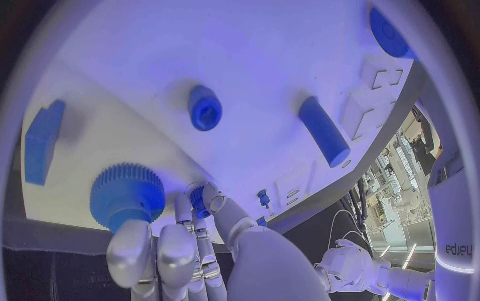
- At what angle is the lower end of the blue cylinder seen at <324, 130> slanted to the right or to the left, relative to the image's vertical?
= Right by 31 deg
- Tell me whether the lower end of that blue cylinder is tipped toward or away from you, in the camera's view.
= Toward
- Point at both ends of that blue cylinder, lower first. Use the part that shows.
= <341, 162> and <303, 101>
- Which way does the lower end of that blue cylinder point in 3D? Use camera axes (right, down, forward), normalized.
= x=0.37, y=0.72, z=-0.58
